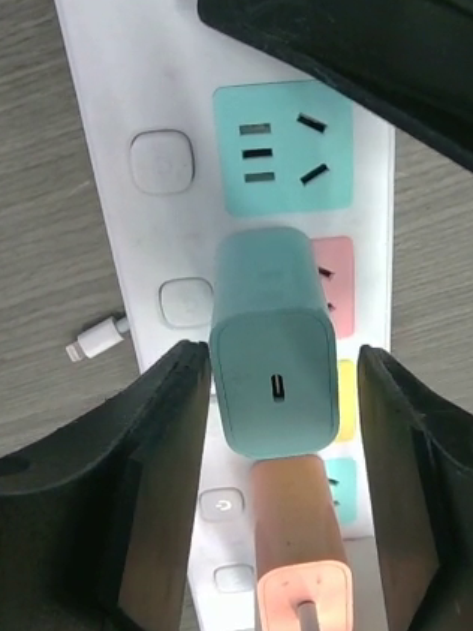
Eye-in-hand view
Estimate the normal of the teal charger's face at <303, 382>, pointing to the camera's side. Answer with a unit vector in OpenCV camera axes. [-0.01, 0.49, -0.87]
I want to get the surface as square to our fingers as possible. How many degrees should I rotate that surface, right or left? Turn it left by 4 degrees
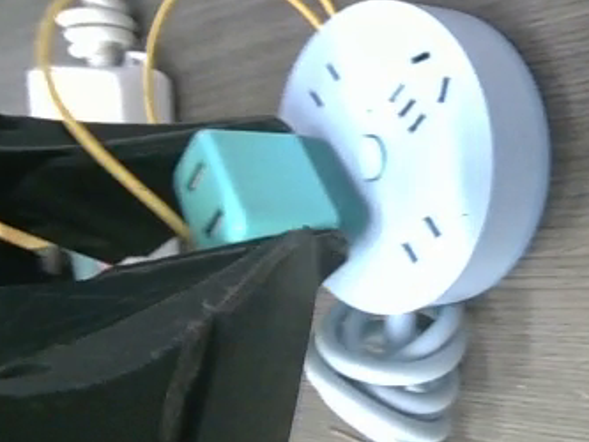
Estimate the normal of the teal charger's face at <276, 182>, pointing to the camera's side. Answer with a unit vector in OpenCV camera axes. [0.34, -0.64, -0.69]
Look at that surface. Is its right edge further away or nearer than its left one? Further away
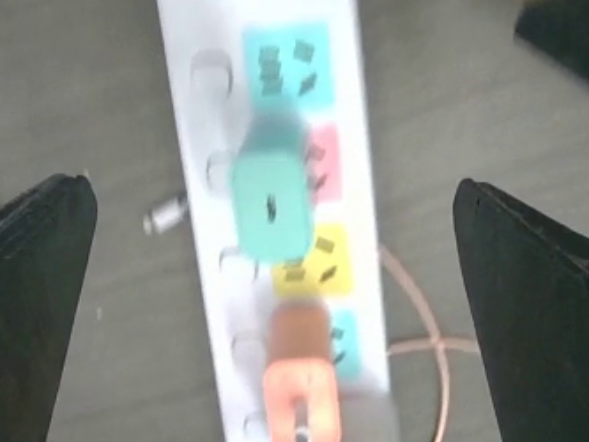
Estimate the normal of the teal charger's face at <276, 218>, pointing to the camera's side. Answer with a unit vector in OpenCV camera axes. [-0.05, 0.37, -0.93]
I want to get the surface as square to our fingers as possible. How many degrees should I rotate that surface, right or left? Turn it right by 5 degrees
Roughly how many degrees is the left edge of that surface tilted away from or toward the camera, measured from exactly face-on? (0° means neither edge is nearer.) Away from the camera by 5 degrees
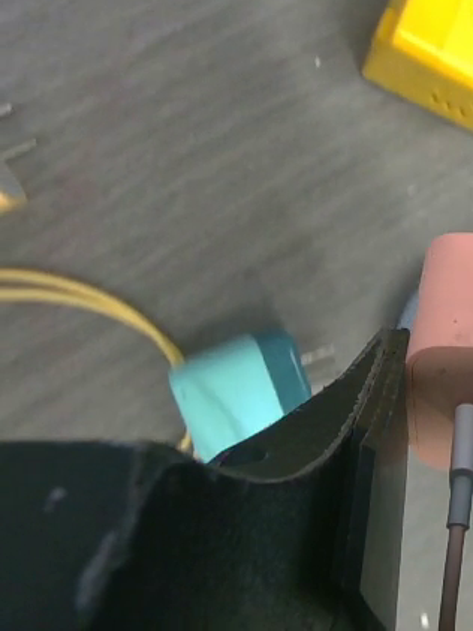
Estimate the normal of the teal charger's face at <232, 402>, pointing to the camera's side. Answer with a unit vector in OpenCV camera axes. [0.00, 0.15, -0.99]
